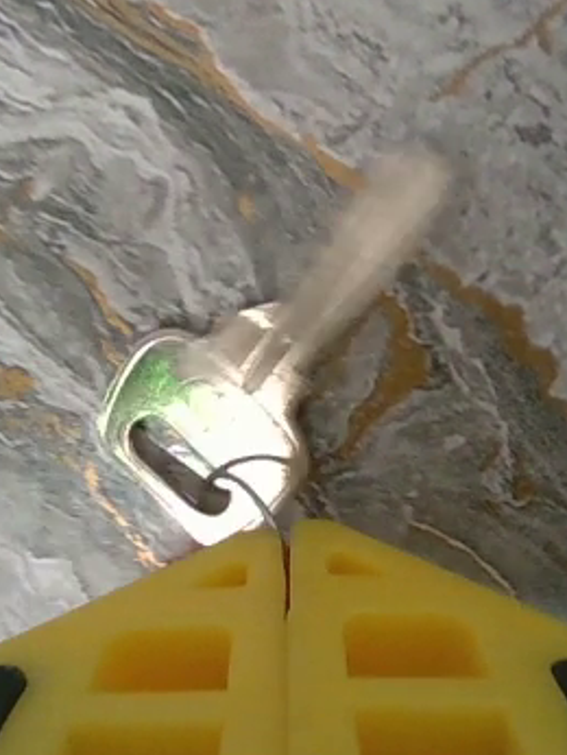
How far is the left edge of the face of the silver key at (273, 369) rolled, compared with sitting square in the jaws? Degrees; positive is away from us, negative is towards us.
14
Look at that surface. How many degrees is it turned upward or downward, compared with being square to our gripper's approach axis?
Upward by 17 deg
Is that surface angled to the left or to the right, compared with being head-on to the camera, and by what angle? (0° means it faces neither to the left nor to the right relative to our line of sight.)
To the left by 15 deg
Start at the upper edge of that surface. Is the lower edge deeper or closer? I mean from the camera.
Deeper
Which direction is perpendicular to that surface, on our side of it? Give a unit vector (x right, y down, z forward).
x=-0.24, y=0.29, z=-0.93
